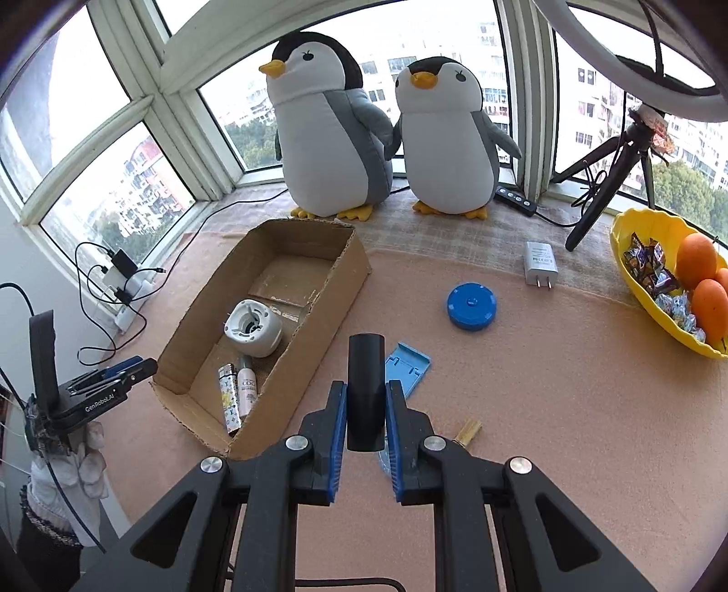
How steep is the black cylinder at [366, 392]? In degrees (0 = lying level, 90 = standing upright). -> 16 degrees
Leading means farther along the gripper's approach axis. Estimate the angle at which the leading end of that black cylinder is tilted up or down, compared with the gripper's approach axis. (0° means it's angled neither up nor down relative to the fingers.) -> 59 degrees up
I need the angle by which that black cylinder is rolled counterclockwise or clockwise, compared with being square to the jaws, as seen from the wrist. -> 2 degrees clockwise
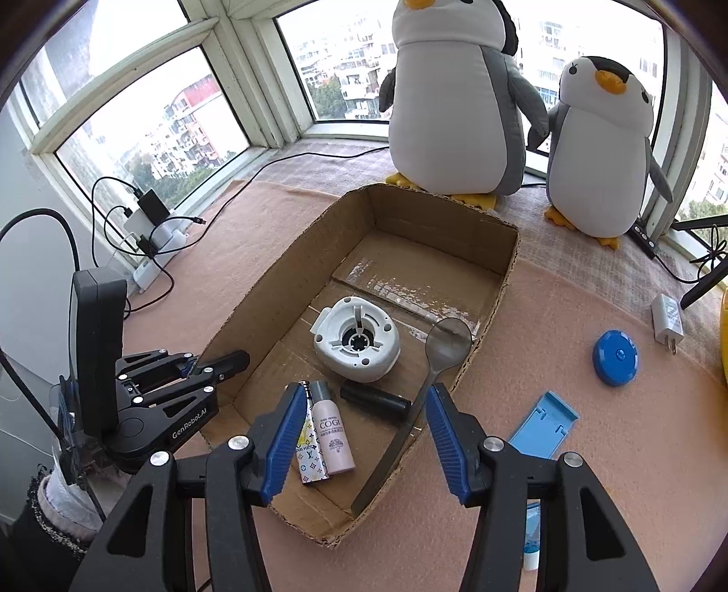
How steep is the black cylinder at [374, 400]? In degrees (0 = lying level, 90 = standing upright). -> 6 degrees
